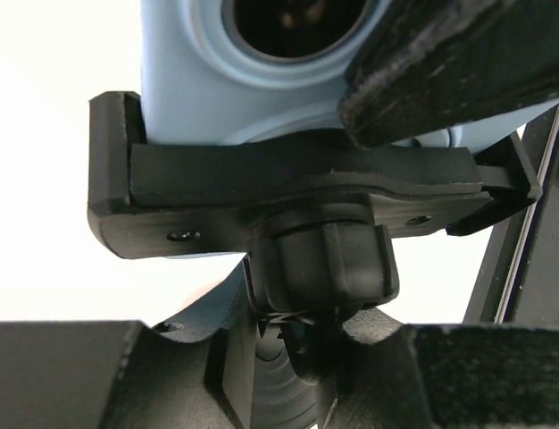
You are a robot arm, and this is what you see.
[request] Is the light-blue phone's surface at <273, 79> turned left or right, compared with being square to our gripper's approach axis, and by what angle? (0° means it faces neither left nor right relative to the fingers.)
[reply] Right by 8 deg.
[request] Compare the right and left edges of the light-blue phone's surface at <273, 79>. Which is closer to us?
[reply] The left edge.
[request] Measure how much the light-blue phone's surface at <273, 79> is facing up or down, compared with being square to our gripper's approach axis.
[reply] Down by 13 deg.
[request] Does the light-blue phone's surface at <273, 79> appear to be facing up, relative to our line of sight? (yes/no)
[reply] No.
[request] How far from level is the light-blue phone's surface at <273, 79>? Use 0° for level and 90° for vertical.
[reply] 79 deg.
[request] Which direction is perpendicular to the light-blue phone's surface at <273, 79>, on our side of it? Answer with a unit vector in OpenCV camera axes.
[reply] [0.12, 0.88, -0.46]
